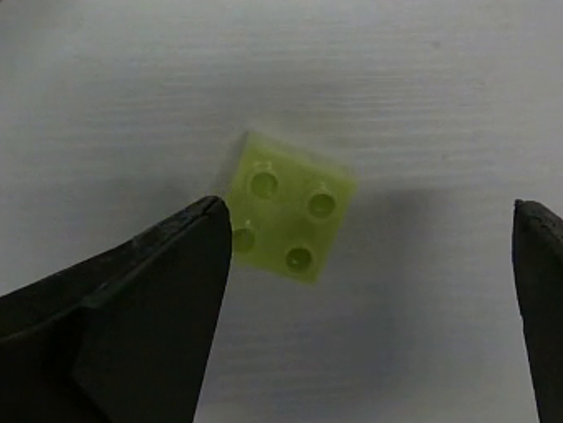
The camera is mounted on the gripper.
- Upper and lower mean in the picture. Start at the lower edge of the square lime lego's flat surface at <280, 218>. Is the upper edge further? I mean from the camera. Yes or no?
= no
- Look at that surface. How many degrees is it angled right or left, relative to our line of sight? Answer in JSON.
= {"direction": "right", "degrees": 4}
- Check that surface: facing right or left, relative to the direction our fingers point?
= right
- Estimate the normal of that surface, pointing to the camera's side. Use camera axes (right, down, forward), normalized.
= [0.06, 0.27, -0.96]
